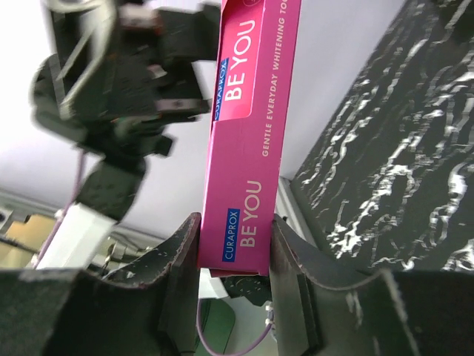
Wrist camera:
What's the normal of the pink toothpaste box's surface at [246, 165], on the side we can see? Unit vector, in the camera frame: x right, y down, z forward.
(0.10, 0.01, -1.00)

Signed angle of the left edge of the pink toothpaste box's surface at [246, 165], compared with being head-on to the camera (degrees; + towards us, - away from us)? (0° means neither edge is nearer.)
8

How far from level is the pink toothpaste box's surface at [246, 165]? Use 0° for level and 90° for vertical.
80 degrees

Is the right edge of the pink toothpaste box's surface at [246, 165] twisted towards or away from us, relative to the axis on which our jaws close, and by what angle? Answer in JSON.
{"direction": "away", "degrees": 6}

